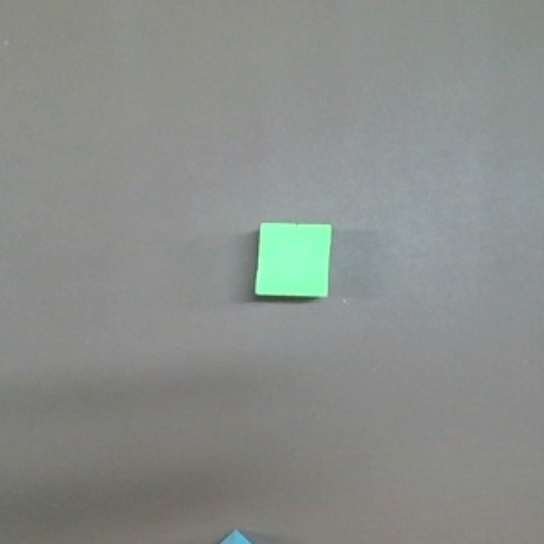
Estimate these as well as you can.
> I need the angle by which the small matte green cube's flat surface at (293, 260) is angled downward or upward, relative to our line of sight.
2° upward
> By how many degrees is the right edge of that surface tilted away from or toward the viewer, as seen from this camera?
0°
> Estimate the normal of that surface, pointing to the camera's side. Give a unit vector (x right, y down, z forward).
x=-0.03, y=-0.01, z=-1.00
